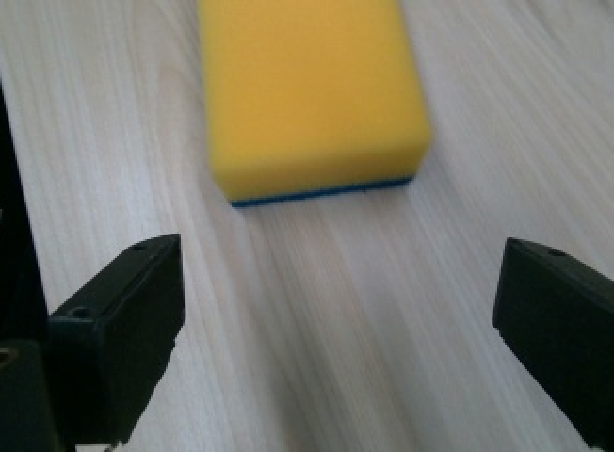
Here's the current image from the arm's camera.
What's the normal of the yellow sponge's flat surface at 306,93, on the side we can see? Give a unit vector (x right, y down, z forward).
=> (-0.01, -0.25, -0.97)
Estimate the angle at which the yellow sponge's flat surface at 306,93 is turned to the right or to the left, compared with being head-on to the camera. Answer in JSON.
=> {"direction": "left", "degrees": 1}
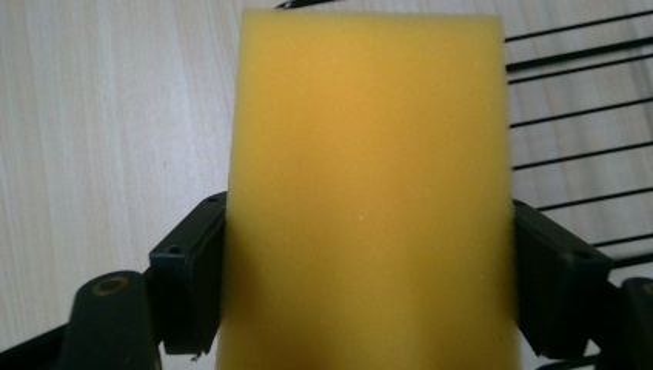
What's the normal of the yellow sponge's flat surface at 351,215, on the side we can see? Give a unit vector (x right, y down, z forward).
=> (0.02, -0.03, -1.00)
